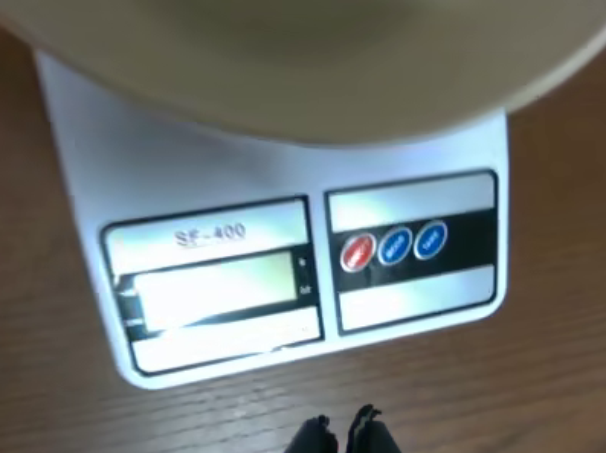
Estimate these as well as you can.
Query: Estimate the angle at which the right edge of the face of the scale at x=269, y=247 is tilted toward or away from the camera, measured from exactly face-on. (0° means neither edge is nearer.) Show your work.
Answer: Normal (right, down, forward): [0.19, 0.17, -0.97]
Result: away by 8 deg
